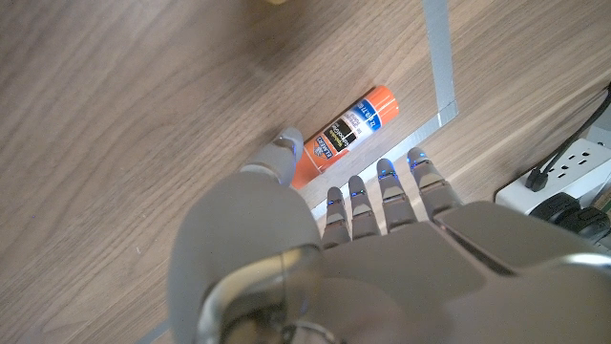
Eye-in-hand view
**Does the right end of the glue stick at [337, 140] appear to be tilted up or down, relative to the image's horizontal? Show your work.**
Ends: right [392, 94]; left [289, 180]
Result: Up

